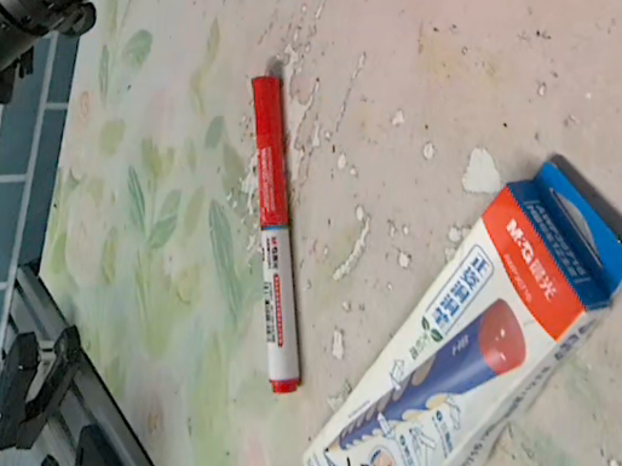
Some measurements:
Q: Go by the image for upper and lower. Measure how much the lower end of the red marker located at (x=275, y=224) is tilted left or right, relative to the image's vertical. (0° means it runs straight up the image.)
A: right by 3 degrees
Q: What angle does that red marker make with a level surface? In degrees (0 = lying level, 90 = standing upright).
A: 1 degree
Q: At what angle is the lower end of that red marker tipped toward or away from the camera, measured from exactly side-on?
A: toward by 1 degree
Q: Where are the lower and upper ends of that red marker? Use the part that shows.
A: (x=285, y=393) and (x=266, y=76)
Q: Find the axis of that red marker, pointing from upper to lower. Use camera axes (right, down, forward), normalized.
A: [0.07, 1.00, -0.01]
